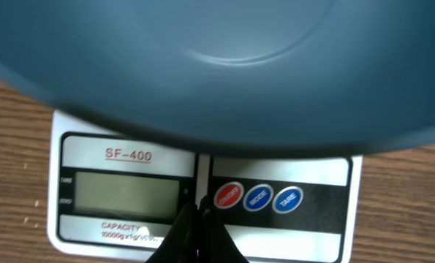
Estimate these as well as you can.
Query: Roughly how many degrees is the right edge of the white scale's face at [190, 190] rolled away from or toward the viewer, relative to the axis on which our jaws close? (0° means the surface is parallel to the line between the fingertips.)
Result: 1° toward.
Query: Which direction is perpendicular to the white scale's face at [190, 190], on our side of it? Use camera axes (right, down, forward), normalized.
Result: x=0.04, y=0.03, z=-1.00
